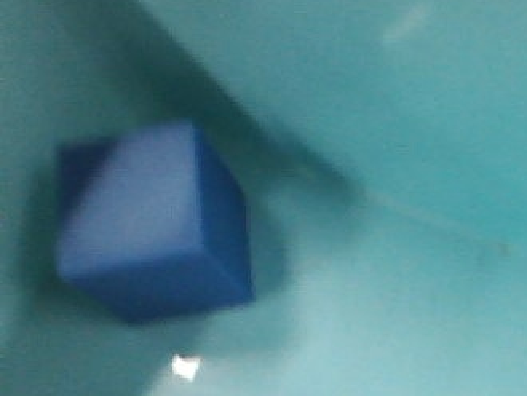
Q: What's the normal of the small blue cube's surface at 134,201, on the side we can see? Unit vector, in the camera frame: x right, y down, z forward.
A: x=-0.30, y=-0.46, z=-0.84
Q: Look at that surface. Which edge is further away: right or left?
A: left
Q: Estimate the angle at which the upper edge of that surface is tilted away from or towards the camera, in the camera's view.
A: 30 deg away
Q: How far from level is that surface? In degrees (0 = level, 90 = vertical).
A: 3 deg
